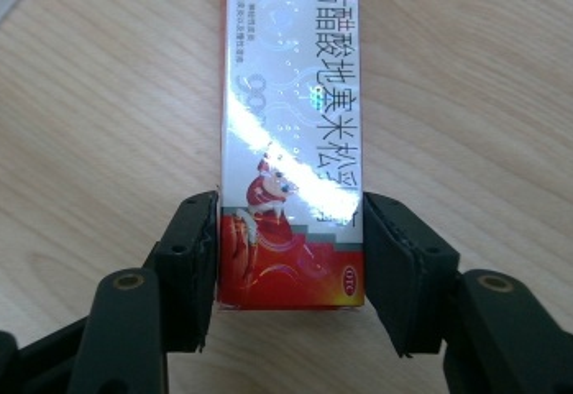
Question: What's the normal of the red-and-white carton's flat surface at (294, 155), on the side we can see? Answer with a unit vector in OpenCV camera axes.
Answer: x=0.07, y=-0.09, z=-0.99

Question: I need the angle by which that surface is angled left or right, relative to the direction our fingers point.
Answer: 1 degree left

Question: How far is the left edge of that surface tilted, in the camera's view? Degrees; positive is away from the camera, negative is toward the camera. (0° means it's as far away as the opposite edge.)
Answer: -5

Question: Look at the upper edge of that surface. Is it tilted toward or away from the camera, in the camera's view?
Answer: away

